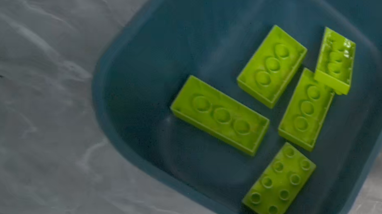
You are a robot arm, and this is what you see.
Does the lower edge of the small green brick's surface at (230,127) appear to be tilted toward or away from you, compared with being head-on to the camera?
Toward
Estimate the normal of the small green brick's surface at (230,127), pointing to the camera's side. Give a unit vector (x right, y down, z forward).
x=-0.21, y=-0.44, z=-0.87
